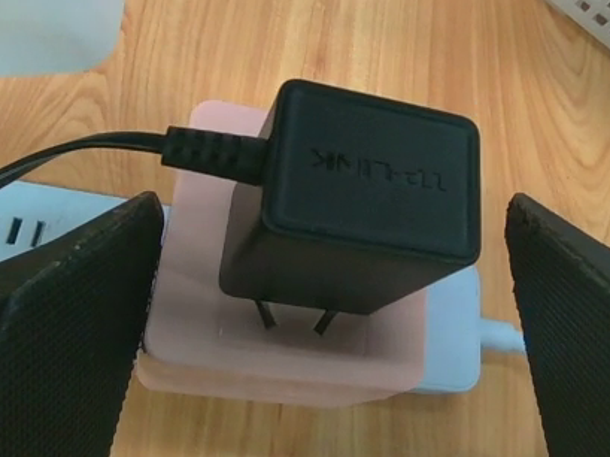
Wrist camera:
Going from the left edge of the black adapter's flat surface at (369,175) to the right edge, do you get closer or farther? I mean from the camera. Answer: Farther.
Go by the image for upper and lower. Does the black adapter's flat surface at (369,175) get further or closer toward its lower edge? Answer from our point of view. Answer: Closer.
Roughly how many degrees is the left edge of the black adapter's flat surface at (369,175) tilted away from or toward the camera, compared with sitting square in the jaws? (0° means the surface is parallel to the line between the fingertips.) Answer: Toward by 16°.
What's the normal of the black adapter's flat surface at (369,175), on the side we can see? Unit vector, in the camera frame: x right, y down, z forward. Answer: x=0.20, y=-0.28, z=-0.94
